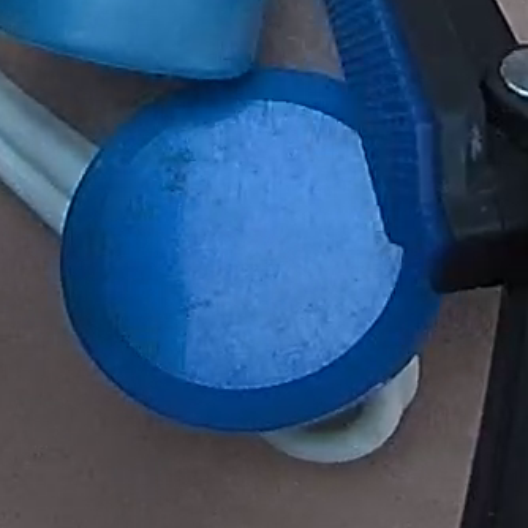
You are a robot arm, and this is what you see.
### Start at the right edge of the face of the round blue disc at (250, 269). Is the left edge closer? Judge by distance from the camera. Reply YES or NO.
NO

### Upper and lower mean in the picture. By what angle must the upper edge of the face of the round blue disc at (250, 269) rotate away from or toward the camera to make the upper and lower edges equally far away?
Turn it 2 degrees away from the camera

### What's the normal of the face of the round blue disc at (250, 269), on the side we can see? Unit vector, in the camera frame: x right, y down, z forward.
(-0.23, 0.03, -0.97)

